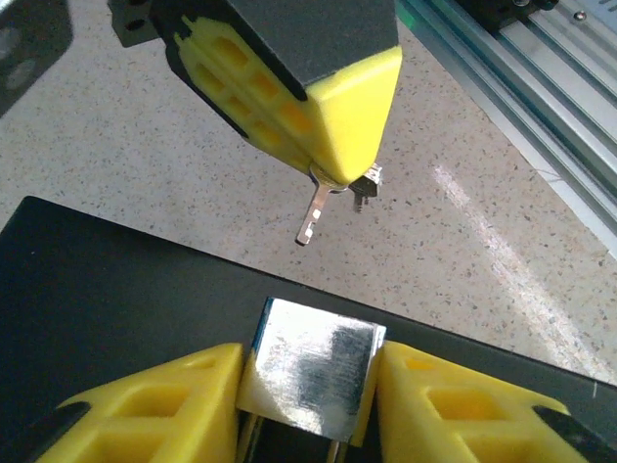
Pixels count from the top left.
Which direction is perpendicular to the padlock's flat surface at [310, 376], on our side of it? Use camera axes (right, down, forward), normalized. [-0.07, -0.31, -0.95]
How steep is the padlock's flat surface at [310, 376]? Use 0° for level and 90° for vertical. 4 degrees.
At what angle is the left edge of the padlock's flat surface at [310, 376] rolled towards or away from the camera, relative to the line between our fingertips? 4 degrees away from the camera.
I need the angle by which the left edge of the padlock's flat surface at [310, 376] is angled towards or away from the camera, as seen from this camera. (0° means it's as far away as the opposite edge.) 4 degrees away from the camera.
